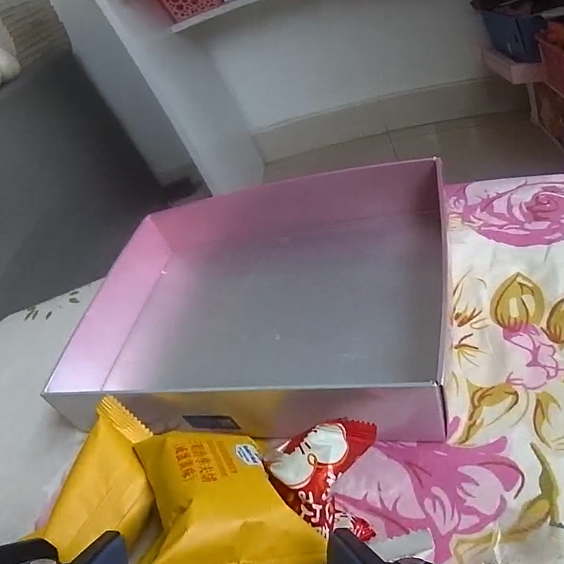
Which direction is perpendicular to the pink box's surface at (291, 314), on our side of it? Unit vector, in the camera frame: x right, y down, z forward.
x=-0.35, y=-0.72, z=-0.60
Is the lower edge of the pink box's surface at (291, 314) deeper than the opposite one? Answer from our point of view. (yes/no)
no
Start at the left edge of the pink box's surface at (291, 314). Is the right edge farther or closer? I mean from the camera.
closer
